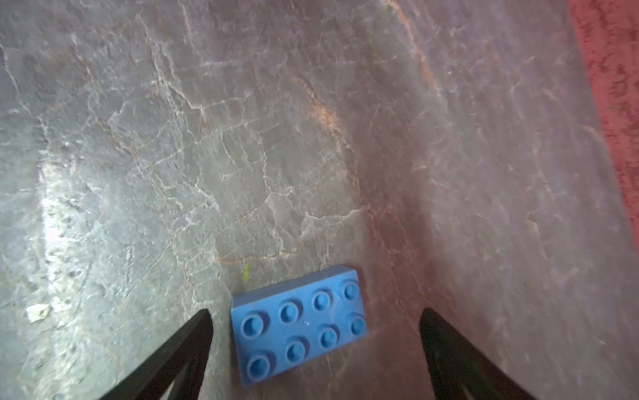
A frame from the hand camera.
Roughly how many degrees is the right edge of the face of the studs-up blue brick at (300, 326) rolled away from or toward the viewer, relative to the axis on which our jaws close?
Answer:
18° away
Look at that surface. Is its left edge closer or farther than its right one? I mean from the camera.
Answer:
closer
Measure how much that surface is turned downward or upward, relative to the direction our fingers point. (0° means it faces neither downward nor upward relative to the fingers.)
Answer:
37° up
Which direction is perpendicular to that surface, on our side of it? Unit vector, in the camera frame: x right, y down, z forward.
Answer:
[0.32, -0.15, -0.94]
